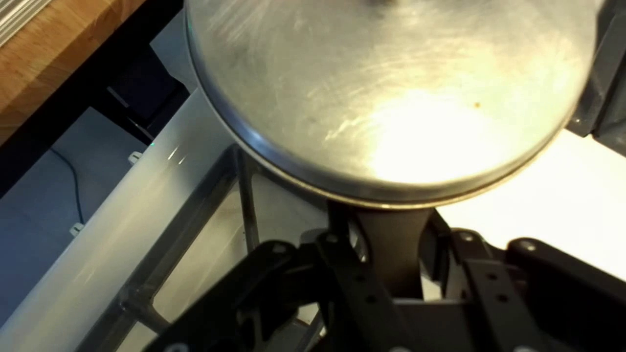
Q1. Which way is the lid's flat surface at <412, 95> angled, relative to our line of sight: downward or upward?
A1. upward

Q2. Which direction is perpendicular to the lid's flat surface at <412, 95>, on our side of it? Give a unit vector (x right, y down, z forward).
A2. (0.04, -0.12, -0.99)

